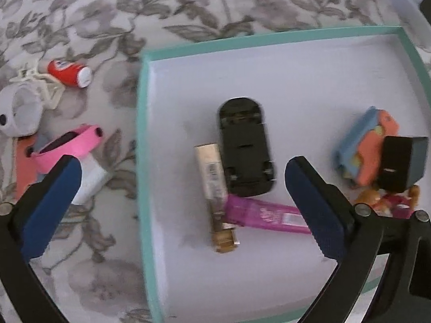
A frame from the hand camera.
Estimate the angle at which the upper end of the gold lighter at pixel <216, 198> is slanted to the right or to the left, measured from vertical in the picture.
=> 8° left
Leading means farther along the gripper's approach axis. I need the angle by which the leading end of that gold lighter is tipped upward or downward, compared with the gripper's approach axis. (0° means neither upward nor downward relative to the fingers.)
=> 45° up
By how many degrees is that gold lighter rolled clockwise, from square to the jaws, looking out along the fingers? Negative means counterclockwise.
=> -9
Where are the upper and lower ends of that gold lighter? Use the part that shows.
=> <208, 144> and <223, 252>
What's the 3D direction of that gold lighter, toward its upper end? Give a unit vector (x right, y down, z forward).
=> (-0.16, -0.97, 0.19)
